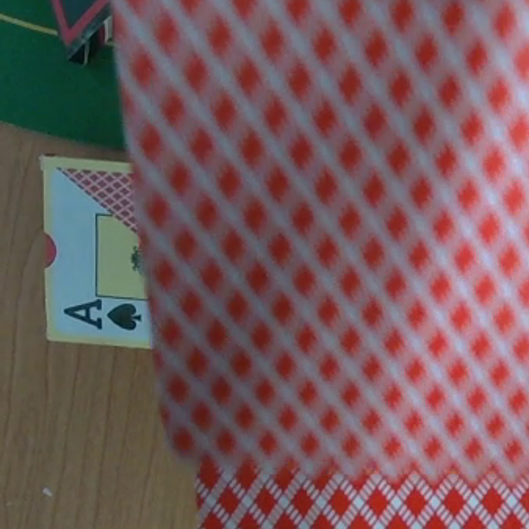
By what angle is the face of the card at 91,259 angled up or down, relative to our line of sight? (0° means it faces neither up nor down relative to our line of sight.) 6 degrees down.
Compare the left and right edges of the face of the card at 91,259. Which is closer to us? Right.
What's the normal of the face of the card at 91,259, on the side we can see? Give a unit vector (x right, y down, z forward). (-0.35, 0.09, -0.93)
